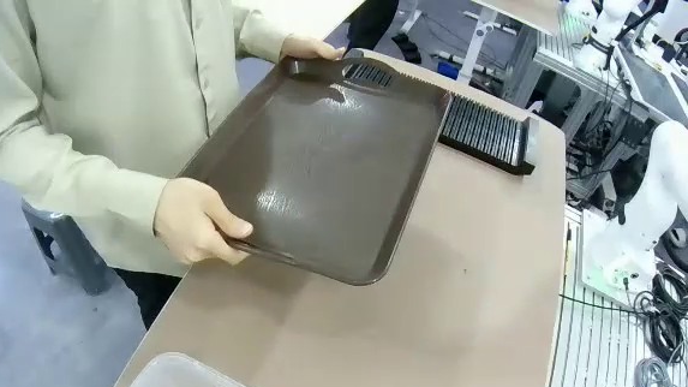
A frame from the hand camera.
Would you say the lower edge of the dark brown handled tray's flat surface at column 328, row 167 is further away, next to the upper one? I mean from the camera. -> no
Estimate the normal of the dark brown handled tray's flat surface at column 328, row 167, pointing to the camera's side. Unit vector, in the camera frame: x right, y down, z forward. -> x=0.03, y=-0.66, z=-0.75
